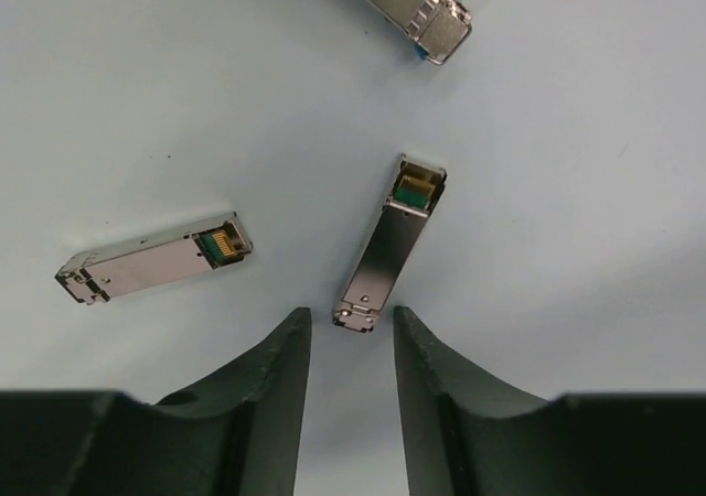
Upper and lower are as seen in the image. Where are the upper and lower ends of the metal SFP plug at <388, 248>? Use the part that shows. <431, 163> and <347, 330>
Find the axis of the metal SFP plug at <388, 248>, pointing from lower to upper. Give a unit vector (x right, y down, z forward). (0.35, -0.79, -0.50)
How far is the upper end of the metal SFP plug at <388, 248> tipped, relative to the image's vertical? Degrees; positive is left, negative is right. -27
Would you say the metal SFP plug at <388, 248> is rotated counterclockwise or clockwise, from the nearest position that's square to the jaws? Clockwise
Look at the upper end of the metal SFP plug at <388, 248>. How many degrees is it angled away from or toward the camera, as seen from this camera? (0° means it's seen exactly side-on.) Toward the camera by 30 deg
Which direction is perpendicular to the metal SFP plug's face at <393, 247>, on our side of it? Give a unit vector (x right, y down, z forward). (-0.05, 0.52, -0.86)
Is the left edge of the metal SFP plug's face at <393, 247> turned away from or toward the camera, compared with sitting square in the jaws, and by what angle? Away from the camera by 3 deg
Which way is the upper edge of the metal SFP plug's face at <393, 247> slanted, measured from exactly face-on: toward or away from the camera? Toward the camera
